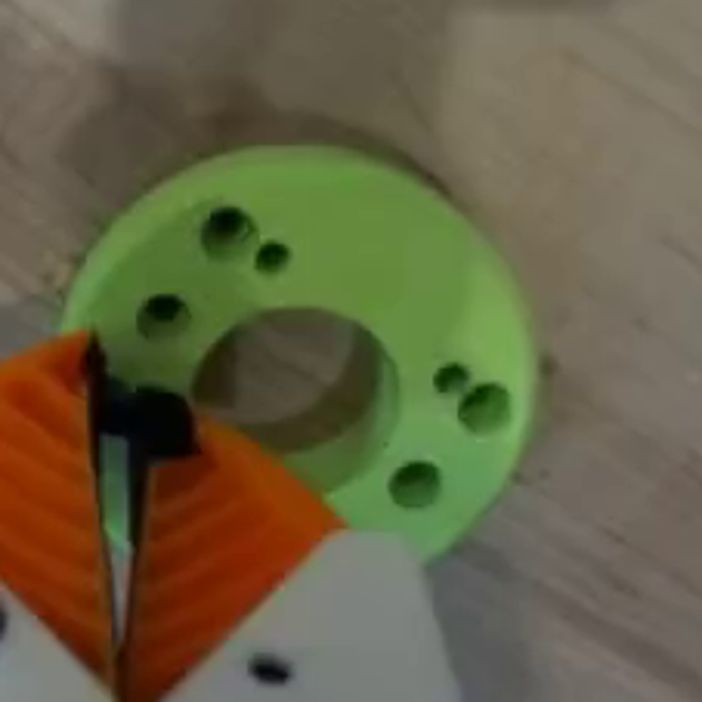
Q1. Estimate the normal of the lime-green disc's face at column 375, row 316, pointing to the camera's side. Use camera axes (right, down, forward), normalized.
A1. [0.20, 0.40, -0.89]

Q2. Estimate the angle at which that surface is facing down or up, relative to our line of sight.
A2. down by 23 deg

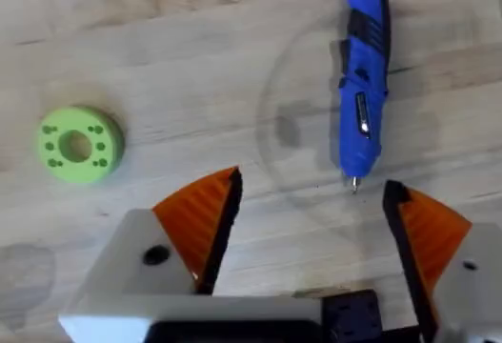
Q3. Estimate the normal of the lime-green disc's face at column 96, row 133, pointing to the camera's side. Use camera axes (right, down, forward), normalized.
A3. [-0.15, 0.24, -0.96]

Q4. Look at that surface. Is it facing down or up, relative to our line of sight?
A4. down

